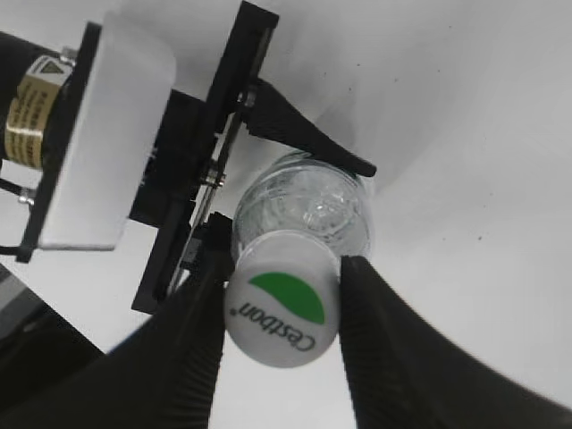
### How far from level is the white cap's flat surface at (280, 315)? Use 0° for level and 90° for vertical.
7°

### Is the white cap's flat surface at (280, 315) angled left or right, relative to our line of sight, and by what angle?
0°

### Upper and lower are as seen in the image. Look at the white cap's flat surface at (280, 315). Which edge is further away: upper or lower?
lower

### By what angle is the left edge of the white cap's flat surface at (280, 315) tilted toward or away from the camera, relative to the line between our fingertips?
away by 1°

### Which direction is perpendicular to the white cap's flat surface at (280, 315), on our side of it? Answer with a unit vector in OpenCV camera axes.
x=0.01, y=0.21, z=-0.98

